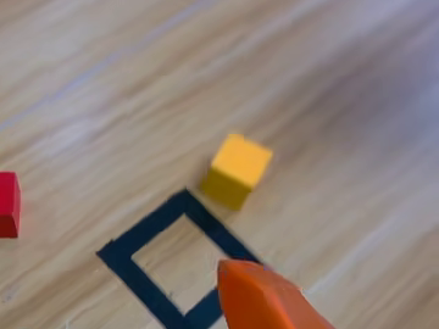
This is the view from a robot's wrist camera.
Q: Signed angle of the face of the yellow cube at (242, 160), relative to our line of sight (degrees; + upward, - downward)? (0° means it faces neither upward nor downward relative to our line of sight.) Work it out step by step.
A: Normal (right, down, forward): [0.25, -0.56, -0.79]
Result: 36
